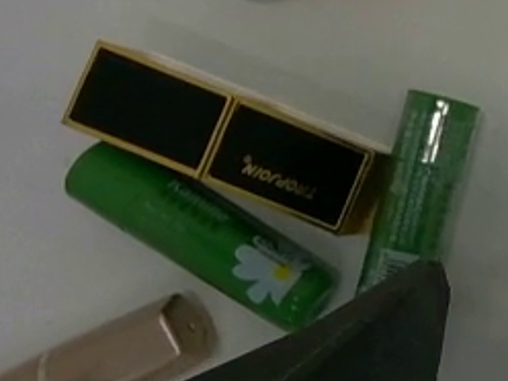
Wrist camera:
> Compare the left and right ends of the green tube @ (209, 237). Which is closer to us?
the right end
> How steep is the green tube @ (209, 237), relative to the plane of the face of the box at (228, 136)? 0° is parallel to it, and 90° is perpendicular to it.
1°
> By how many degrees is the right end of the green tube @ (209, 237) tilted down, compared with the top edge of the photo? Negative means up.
32
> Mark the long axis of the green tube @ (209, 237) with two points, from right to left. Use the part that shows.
(324, 309) and (80, 157)
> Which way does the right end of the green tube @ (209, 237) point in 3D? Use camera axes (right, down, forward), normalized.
(0.76, 0.53, -0.37)
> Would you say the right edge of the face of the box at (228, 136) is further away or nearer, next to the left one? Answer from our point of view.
nearer
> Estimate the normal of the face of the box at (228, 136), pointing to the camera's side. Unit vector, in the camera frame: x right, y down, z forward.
(-0.44, -0.03, -0.90)
